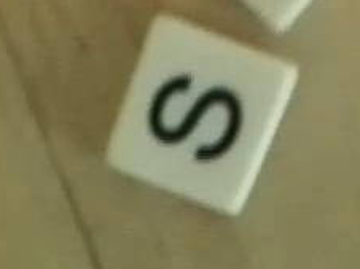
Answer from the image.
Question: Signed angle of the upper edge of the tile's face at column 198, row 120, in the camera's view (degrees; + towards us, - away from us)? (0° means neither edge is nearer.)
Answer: 1

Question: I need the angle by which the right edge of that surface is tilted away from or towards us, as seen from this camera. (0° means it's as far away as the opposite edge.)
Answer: Towards by 4 degrees

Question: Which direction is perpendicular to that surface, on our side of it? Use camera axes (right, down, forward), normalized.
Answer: [-0.08, 0.03, -1.00]

